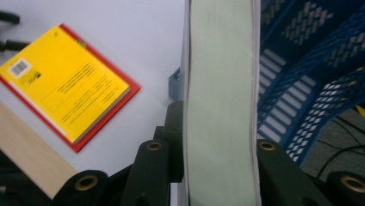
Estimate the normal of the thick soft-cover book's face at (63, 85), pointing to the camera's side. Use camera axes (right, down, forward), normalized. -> x=0.06, y=-0.28, z=-0.96
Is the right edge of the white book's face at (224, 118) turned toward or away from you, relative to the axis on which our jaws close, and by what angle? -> toward by 3 deg
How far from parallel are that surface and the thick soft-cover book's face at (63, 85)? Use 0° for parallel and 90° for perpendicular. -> 14 deg
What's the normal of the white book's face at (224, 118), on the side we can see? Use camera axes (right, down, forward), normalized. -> x=-0.04, y=-0.05, z=-1.00
